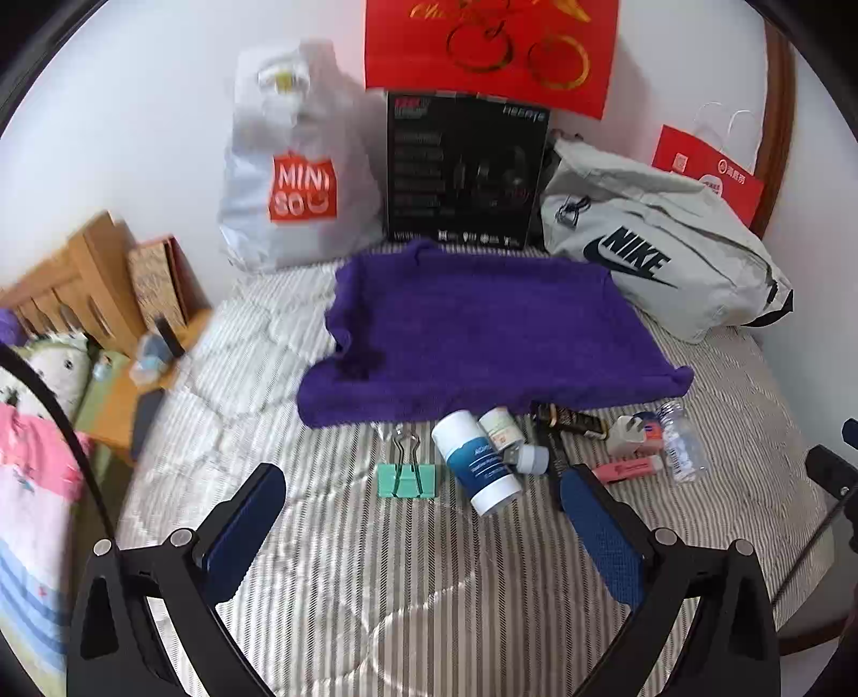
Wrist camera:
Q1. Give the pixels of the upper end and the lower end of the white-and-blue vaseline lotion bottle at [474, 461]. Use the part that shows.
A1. [447, 415] and [502, 507]

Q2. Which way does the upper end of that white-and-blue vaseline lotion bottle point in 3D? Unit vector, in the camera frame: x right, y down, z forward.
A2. [-0.42, -0.66, 0.63]

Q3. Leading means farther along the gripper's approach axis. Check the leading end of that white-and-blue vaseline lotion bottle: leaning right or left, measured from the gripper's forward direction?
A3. left

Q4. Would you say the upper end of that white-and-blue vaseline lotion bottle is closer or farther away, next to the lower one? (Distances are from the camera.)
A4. farther away

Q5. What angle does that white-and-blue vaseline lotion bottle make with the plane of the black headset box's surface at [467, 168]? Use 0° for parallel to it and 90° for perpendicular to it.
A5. 65°

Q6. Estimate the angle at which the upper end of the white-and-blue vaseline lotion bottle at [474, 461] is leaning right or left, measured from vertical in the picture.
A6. left by 30°

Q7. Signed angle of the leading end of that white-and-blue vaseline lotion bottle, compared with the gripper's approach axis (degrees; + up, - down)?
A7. 34

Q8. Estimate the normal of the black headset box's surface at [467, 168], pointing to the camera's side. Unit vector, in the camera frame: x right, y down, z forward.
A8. [0.00, 0.72, -0.69]

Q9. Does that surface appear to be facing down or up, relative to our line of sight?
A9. down

